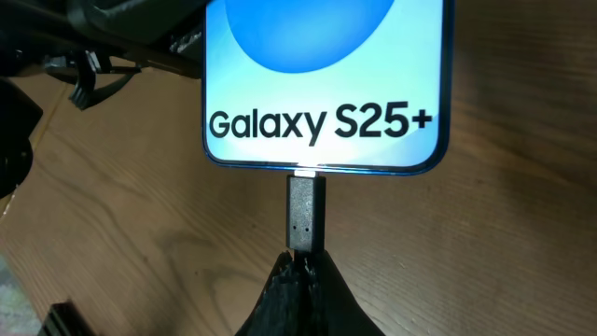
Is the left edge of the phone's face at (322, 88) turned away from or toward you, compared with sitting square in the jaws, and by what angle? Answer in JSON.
{"direction": "away", "degrees": 23}
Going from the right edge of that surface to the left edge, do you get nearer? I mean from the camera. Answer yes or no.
no
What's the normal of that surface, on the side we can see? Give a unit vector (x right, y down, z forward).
(-0.39, 0.07, -0.92)
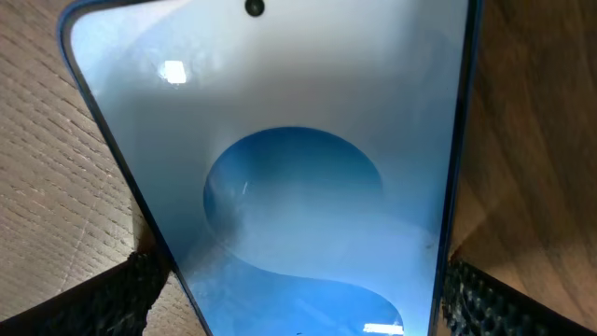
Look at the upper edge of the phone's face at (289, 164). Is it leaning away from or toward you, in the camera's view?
toward
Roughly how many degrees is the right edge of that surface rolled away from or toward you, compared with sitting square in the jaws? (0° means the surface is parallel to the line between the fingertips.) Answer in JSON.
{"direction": "none", "degrees": 0}
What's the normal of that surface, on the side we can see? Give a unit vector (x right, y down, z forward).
(-0.02, 0.49, -0.87)
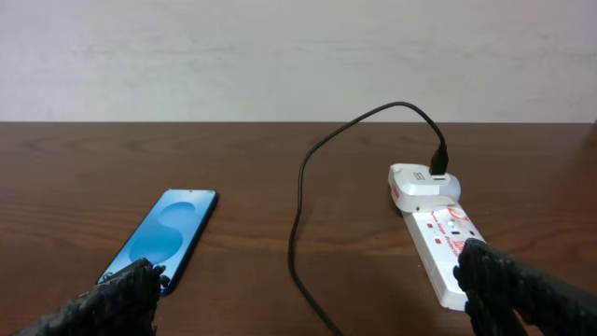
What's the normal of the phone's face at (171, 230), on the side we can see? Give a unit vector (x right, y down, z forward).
(-0.02, -0.84, -0.54)
